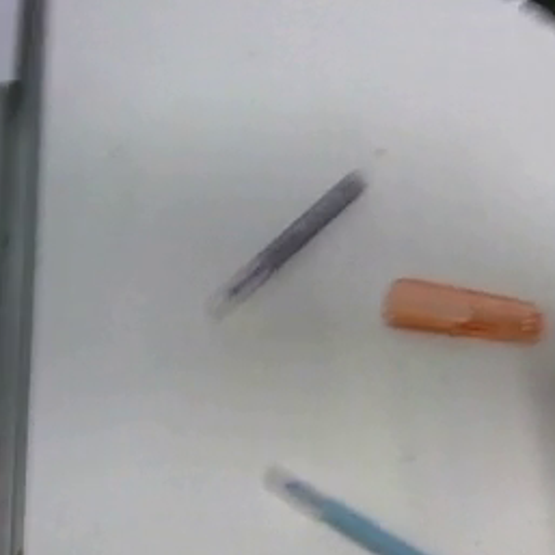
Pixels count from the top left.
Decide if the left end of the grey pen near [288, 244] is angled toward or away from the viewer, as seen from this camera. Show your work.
Ends: left [213, 312]; right [363, 175]
Axis, right to left (right, down, forward): [-0.73, 0.67, -0.14]
Result: toward the viewer

